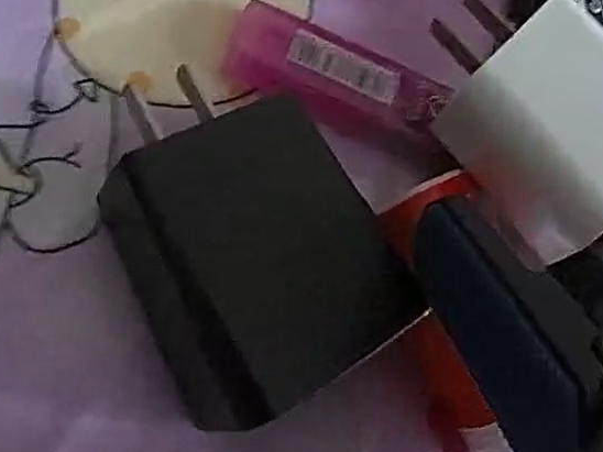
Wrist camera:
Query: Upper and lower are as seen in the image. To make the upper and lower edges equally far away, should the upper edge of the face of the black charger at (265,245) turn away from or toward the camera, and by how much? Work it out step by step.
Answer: Normal (right, down, forward): x=0.31, y=-0.28, z=-0.91
Result: turn it 15 deg toward the camera
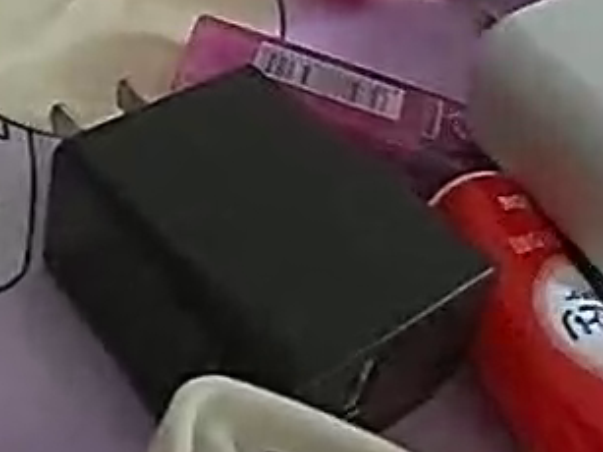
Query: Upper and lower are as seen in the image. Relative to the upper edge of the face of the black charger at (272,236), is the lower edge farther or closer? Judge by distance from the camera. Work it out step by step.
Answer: Normal (right, down, forward): x=0.21, y=-0.67, z=-0.71
Result: closer
